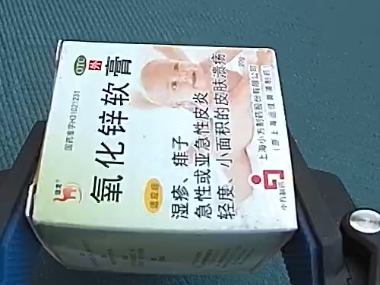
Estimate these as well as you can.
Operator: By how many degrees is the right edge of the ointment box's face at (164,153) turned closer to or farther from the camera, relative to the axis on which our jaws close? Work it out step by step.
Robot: Normal (right, down, forward): x=0.06, y=-0.42, z=-0.91
Line between the fingertips: x=1.00, y=-0.01, z=0.08
Result: 0°
